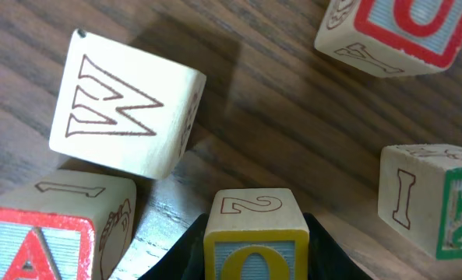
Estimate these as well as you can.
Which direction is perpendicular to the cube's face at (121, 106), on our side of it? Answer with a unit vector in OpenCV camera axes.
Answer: (-0.02, 0.19, -0.98)
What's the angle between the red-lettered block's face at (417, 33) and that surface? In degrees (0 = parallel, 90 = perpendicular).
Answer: 2°.
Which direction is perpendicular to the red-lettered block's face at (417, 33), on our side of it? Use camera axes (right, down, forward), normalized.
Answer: (-0.02, 0.22, -0.98)
